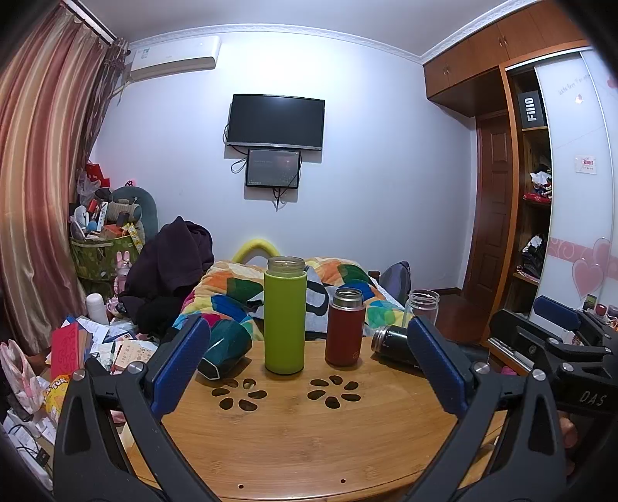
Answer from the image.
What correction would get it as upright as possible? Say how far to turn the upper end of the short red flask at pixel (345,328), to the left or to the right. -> 0°.
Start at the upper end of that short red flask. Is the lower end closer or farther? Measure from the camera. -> Farther.
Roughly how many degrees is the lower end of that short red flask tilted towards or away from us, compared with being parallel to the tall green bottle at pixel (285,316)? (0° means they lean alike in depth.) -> Towards by 3°.
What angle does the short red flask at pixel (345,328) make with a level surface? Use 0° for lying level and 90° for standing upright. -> 86°.
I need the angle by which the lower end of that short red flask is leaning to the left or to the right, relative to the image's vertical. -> Left by 7°.
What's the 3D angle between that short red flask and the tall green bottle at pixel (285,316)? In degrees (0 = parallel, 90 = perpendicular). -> 3°.
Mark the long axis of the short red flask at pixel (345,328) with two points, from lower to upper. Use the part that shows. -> (340,368) and (350,288)
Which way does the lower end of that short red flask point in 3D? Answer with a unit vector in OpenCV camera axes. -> (-0.07, 0.99, 0.08)
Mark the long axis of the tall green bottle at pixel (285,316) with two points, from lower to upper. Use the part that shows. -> (284,375) and (287,256)
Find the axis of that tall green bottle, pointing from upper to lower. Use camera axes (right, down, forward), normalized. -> (-0.06, 0.99, 0.13)
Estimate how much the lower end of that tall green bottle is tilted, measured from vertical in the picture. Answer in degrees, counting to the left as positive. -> 2
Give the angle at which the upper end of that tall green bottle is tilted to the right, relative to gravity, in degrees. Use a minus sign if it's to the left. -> 0
